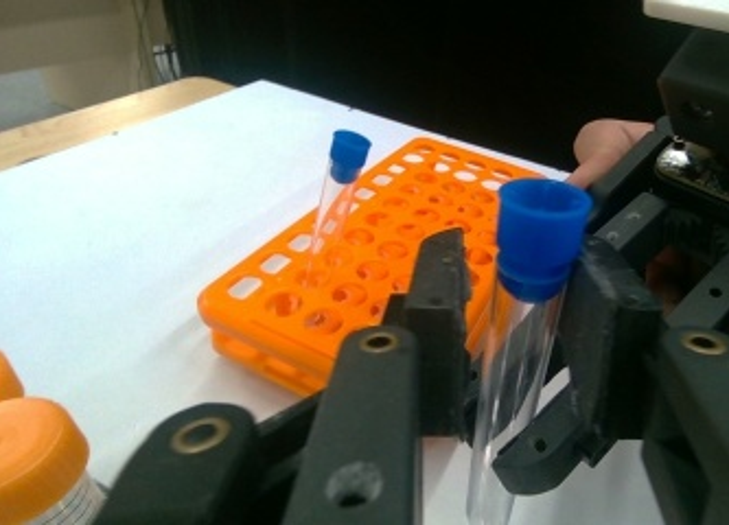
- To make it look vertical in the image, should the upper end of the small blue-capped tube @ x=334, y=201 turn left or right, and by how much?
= Turn it 17° left
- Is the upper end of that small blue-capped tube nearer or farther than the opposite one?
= Nearer
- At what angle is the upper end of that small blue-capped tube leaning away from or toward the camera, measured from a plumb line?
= 5° toward the camera
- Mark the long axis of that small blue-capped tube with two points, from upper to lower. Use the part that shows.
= x=355, y=133 and x=314, y=269
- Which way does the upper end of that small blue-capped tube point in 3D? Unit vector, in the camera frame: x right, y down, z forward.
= x=0.27, y=-0.70, z=-0.67
